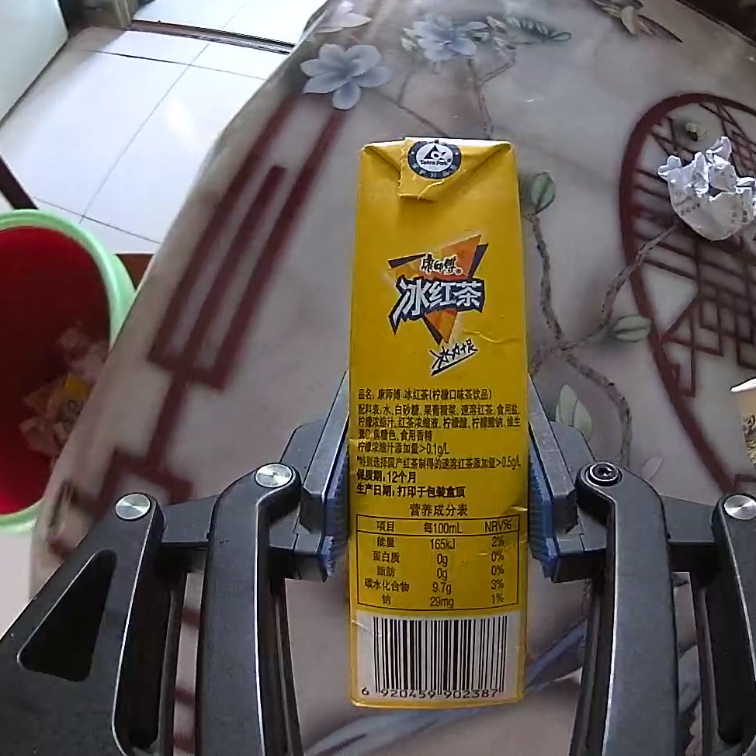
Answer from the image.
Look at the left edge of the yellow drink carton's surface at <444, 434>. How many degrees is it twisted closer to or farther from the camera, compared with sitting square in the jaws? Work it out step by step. Normal (right, down, forward): x=-0.12, y=-0.01, z=-0.99
Line between the fingertips: x=0.99, y=0.02, z=-0.10
Result: 1 deg farther from the camera.
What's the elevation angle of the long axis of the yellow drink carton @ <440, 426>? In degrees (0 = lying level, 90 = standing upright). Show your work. Ends: upper <432, 138>; lower <447, 708>
Axis, lower to upper (right, down, forward): x=-0.01, y=-1.00, z=0.01
Up: x=0.10, y=-0.23, z=-0.97
Result: 13 deg.
